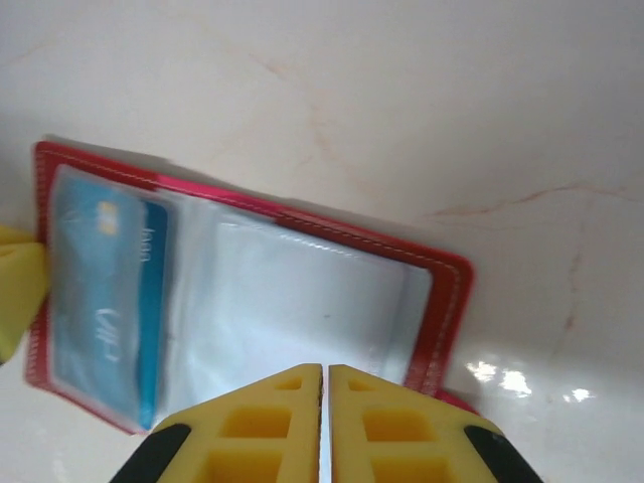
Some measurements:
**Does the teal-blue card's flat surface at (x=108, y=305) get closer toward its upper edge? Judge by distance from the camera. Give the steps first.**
Normal (right, down, forward): x=-0.36, y=0.18, z=-0.91
Result: yes

